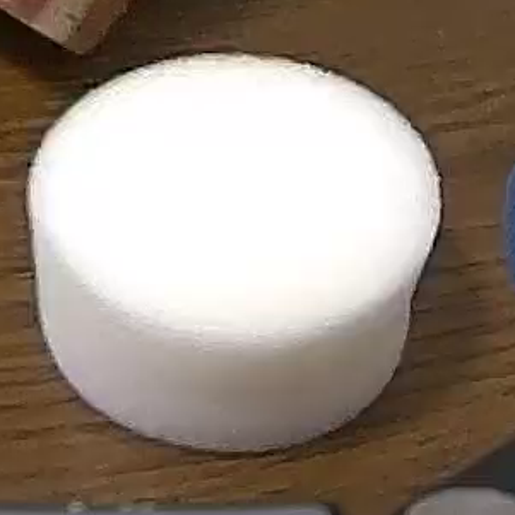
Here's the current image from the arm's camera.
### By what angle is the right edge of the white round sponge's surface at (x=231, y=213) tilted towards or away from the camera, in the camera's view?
3° away from the camera

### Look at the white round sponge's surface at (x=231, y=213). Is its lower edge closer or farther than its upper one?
closer

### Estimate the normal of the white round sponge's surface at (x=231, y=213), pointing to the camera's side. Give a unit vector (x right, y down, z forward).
(0.06, -0.64, -0.77)

